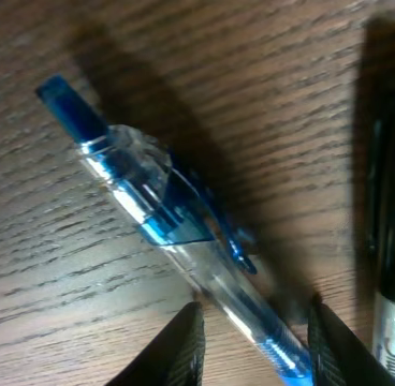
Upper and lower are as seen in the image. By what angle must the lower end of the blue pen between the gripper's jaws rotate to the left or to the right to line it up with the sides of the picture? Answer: turn it 39 degrees left
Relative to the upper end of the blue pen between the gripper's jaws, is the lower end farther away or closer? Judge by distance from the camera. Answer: farther away
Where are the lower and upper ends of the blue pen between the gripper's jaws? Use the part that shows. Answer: x=312, y=383 and x=58, y=73
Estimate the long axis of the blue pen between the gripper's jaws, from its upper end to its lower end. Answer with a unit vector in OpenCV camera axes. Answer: x=0.52, y=0.72, z=0.46
